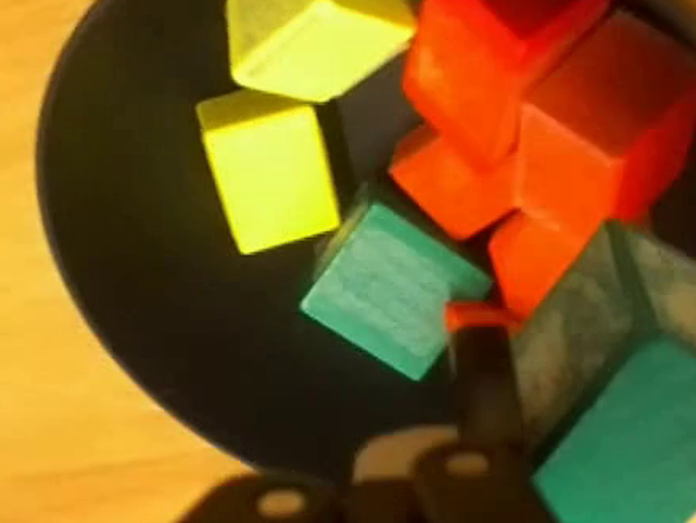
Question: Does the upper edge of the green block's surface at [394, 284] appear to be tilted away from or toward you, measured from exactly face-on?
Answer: toward me

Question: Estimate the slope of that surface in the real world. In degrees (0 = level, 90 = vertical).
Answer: 10°

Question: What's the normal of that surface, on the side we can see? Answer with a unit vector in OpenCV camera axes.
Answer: (-0.15, 0.46, -0.87)

